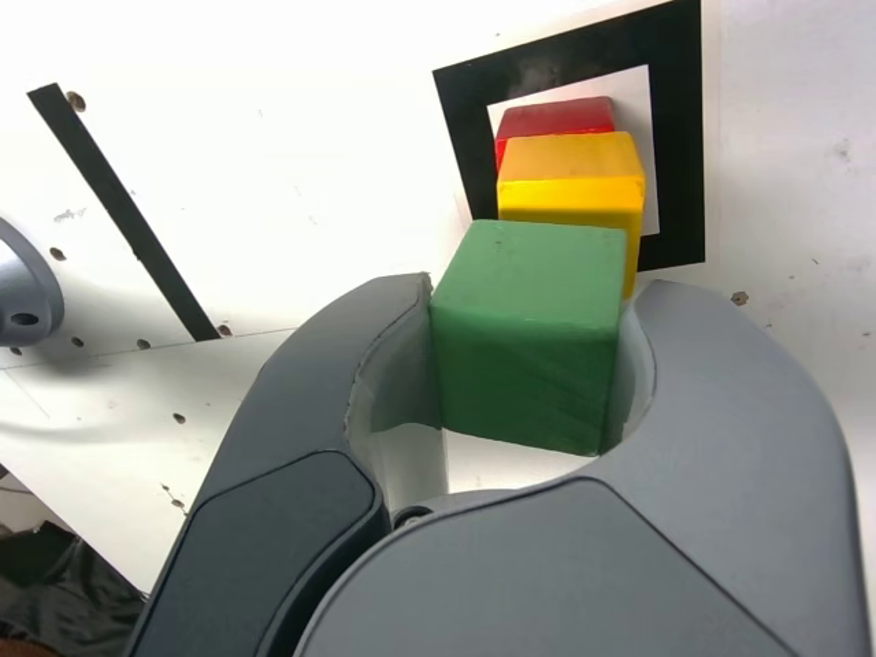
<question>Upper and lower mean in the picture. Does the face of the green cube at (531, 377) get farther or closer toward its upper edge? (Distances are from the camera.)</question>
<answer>Closer.</answer>
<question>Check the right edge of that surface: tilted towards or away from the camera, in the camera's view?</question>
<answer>Towards.</answer>
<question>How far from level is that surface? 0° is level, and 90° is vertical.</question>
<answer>6°.</answer>
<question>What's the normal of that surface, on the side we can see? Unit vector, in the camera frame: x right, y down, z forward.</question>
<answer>x=-0.28, y=0.55, z=-0.79</answer>
